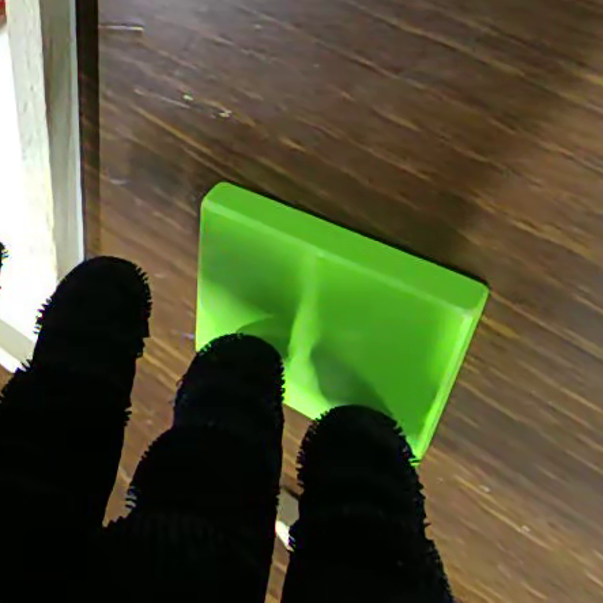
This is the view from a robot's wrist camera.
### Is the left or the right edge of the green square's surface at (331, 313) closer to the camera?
right

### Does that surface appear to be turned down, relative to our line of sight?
yes

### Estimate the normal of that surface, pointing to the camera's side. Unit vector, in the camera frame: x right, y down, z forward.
[-0.46, 0.63, -0.63]

